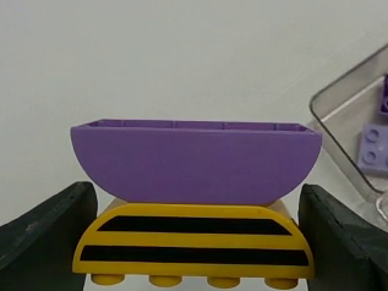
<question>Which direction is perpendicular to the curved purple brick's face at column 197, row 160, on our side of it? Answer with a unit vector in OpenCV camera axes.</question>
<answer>(-0.05, 0.22, -0.97)</answer>
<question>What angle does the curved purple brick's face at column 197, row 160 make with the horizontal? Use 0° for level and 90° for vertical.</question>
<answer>29°</answer>
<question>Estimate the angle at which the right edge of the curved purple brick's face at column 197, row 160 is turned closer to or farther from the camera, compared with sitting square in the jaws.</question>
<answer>0°</answer>
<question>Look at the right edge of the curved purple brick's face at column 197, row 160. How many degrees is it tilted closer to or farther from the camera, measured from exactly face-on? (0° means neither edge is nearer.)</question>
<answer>2° closer to the camera</answer>
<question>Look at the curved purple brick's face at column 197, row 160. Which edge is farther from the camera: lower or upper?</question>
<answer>the lower edge</answer>
